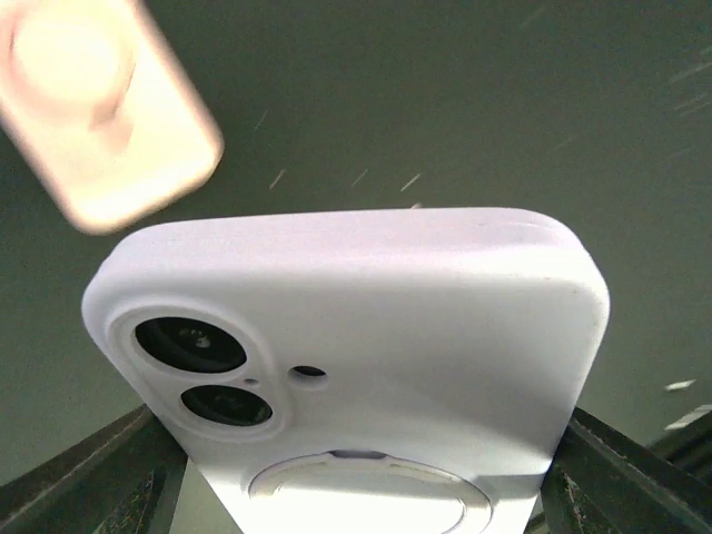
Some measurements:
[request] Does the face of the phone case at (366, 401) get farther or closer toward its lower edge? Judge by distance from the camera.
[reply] farther
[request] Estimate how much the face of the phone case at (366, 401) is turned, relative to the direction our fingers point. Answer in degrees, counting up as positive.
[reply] -12
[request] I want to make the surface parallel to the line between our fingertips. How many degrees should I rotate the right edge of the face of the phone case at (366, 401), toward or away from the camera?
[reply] turn it 2° away from the camera
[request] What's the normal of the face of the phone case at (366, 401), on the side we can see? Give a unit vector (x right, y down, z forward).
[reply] [-0.06, 0.60, -0.80]
